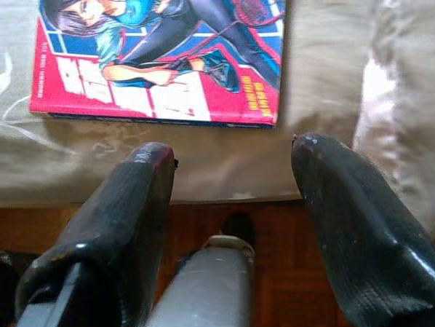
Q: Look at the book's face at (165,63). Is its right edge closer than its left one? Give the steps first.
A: Normal (right, down, forward): (-0.13, -0.05, -0.99)
Result: yes
